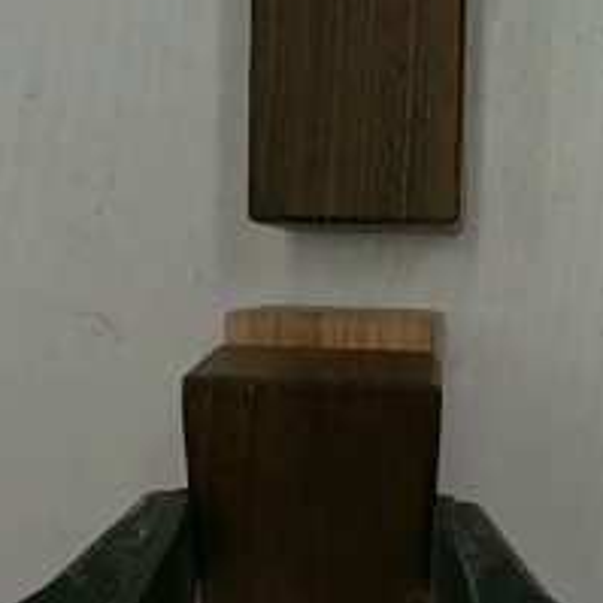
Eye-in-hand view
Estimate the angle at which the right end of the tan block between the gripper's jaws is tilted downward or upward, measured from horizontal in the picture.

downward by 2°

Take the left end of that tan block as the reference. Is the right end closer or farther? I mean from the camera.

closer

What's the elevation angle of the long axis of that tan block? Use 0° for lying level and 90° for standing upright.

6°

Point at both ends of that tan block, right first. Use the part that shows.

(444, 333) and (225, 324)

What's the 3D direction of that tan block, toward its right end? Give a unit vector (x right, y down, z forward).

x=0.96, y=0.03, z=-0.26

